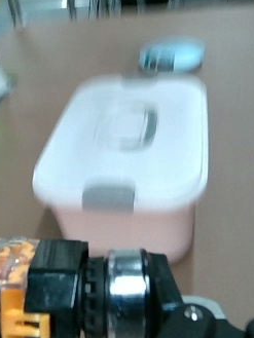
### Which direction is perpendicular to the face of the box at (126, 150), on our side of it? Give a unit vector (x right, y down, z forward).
x=-0.08, y=-0.78, z=-0.63

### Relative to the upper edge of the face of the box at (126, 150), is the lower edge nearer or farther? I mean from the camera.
Nearer

